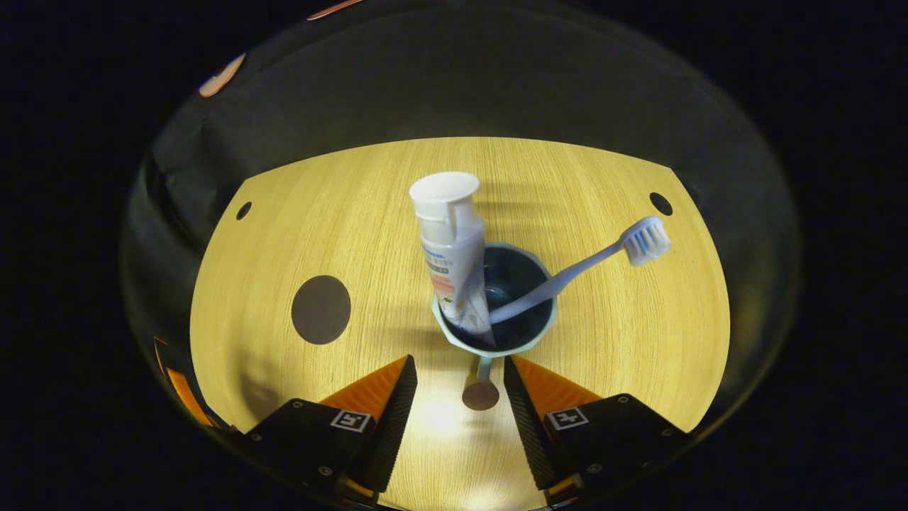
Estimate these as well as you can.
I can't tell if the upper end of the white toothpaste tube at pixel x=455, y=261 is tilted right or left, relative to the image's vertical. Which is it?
Left.
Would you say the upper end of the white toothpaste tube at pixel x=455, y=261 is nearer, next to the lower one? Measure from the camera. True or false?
True.
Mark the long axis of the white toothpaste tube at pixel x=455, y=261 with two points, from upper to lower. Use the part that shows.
x=442, y=172 and x=468, y=349
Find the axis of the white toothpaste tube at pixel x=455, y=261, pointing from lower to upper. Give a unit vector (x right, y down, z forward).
(-0.10, -0.79, -0.60)
